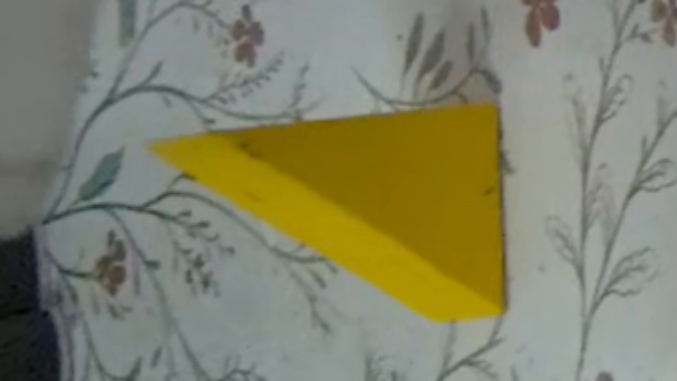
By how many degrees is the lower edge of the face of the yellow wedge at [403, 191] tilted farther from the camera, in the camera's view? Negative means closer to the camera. -1
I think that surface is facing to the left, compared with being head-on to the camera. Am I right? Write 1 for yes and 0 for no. 0
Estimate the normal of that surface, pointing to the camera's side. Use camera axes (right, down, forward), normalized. x=0.38, y=-0.02, z=-0.93
